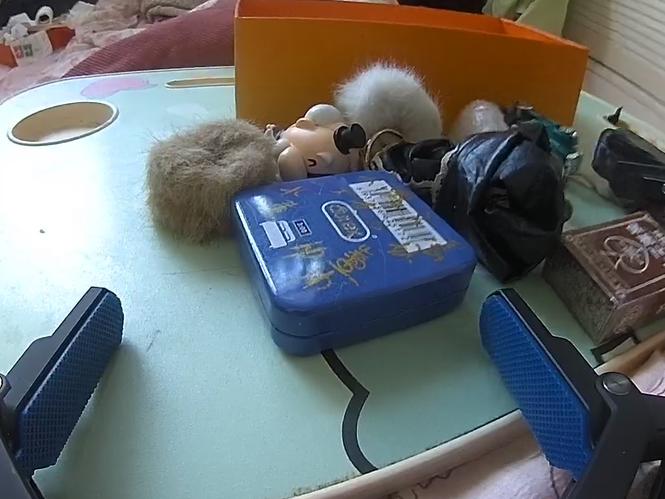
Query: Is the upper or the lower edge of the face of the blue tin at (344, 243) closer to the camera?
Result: the lower edge
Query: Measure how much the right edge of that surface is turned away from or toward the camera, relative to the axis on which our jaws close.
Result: 0°
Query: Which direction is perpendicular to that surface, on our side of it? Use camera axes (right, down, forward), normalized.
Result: x=0.06, y=-0.75, z=-0.66
